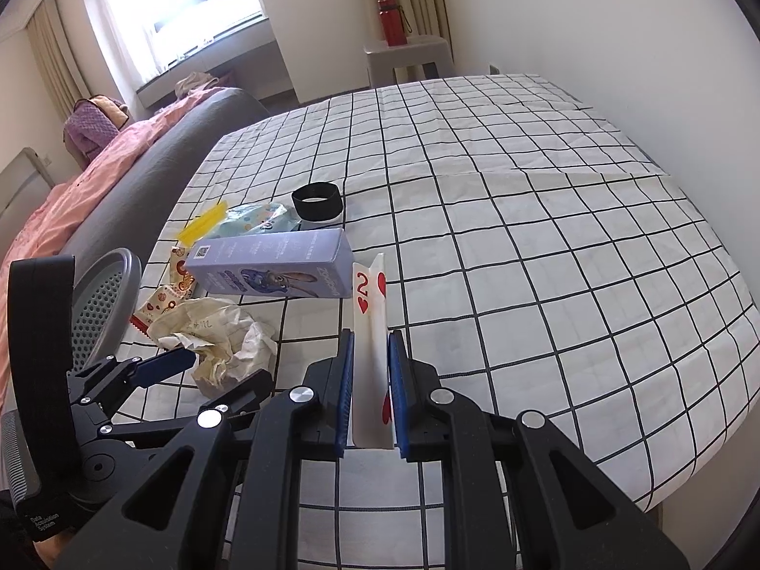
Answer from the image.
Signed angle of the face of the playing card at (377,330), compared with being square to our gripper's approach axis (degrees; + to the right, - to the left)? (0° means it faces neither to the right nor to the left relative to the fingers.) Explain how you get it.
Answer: Normal (right, down, forward): [0.06, -0.34, -0.94]
Fingers: [-0.03, -0.32, 0.95]
Result: 2
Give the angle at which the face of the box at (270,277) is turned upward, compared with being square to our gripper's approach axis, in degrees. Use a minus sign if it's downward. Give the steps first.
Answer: Normal (right, down, forward): [-0.14, 0.81, -0.58]
Fingers: [-0.03, -0.32, 0.95]
Result: -36
